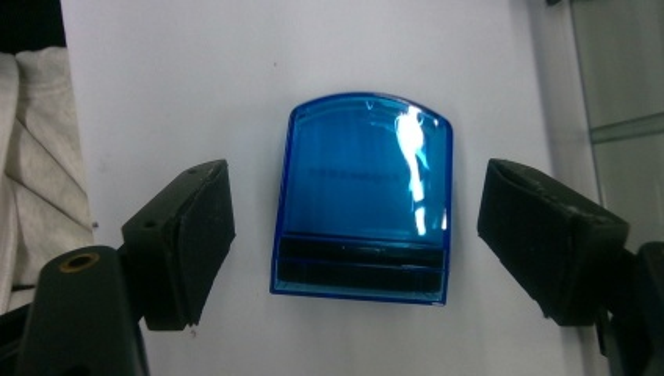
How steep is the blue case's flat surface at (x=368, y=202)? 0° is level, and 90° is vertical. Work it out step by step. Normal (right, down, forward): (0.03, -0.03, -1.00)
Up: (0.02, -0.01, -1.00)
Result: 2 degrees
